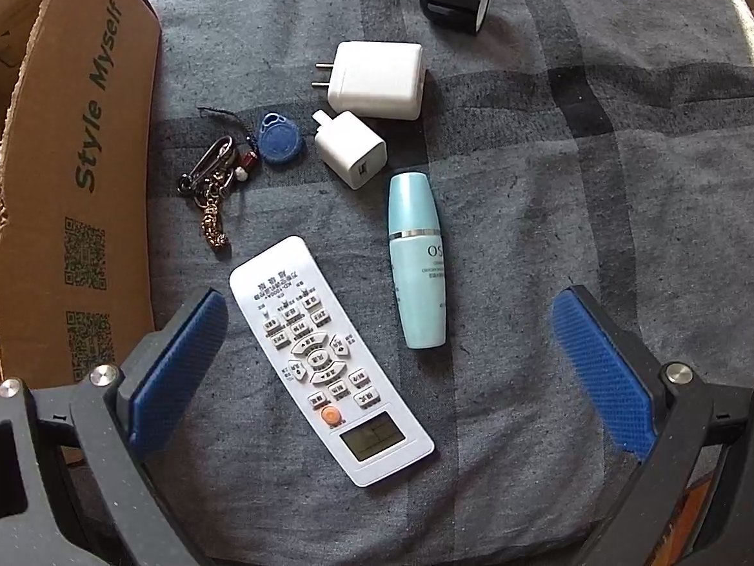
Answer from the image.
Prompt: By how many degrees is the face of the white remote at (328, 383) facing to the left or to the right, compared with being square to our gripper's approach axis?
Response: 0°

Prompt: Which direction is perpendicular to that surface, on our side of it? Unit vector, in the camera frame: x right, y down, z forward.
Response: [-0.03, -0.04, -1.00]

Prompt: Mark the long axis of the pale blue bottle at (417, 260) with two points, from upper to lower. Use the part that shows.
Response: (406, 172) and (428, 348)

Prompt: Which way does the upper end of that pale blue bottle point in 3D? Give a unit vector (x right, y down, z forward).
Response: [-0.11, -0.99, 0.03]

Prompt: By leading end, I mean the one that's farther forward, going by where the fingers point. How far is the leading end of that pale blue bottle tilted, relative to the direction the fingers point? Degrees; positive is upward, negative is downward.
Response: 58

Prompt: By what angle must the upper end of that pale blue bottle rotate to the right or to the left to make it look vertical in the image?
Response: turn it 7° right

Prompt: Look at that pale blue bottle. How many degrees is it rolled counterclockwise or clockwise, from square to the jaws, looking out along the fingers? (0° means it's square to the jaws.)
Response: 8° CCW

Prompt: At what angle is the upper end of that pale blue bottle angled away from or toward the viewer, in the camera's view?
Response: 4° away

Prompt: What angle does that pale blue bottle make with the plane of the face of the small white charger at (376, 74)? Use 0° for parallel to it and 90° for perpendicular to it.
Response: 3°

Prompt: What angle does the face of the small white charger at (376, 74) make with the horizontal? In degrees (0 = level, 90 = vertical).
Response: 8°

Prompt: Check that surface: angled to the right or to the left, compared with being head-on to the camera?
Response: left

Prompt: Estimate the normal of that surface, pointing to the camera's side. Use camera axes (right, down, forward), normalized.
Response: [-0.19, 0.04, -0.98]

